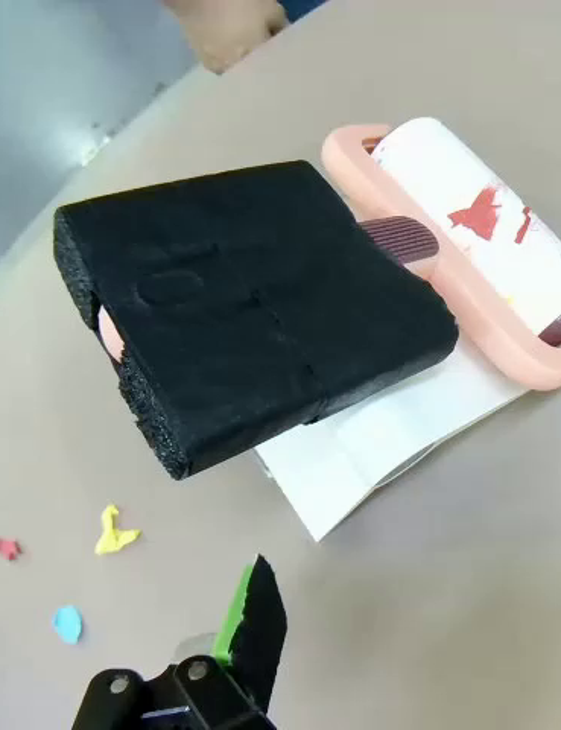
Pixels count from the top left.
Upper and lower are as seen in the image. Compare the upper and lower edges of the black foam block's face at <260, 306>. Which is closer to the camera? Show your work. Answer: Normal (right, down, forward): (0.28, -0.55, -0.79)
Result: Lower
